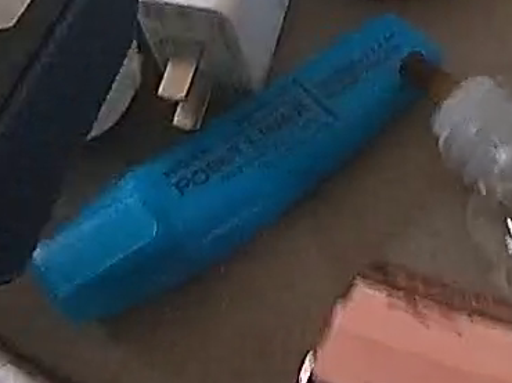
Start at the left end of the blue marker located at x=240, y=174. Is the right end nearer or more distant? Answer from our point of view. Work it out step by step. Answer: Ends: right x=426, y=34; left x=48, y=300
Axis, left to right (right, down, forward): x=0.78, y=-0.60, z=0.20
Result: more distant
